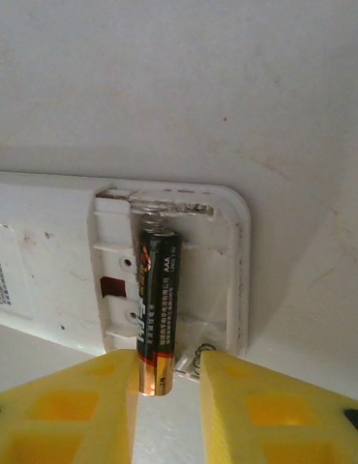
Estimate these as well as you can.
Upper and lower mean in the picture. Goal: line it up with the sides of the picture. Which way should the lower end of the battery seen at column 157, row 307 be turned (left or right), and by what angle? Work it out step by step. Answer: Ends: lower column 156, row 394; upper column 158, row 226
Result: 0°.
